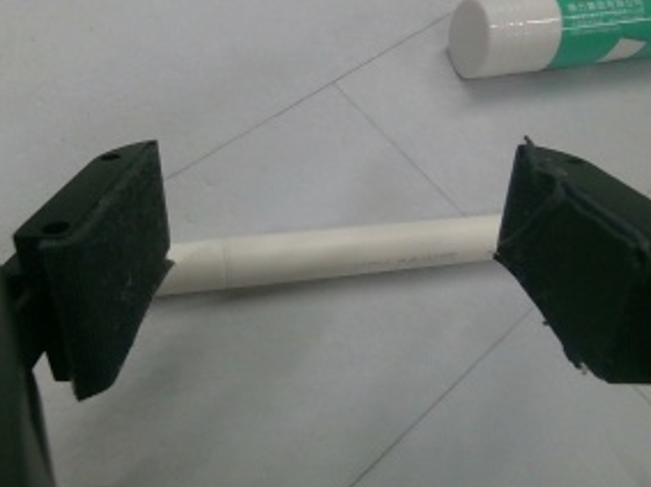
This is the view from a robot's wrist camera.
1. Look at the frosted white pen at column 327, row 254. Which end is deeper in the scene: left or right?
Right.
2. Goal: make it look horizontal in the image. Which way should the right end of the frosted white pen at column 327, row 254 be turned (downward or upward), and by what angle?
Turn it 6 degrees down.
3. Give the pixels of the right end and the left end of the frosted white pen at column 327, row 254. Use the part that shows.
column 502, row 235 and column 158, row 272
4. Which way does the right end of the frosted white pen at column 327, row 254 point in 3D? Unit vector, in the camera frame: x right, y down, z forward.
[0.97, -0.10, 0.21]
